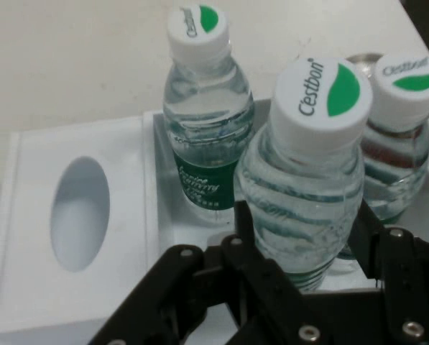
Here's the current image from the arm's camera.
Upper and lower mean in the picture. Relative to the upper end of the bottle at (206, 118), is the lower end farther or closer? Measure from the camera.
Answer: Farther.
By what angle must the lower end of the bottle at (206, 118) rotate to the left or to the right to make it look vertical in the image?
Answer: Turn it 2° left.
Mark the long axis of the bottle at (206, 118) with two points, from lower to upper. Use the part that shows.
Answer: (210, 224) and (201, 4)
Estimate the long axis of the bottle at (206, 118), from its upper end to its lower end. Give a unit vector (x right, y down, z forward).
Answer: x=0.02, y=0.66, z=0.75
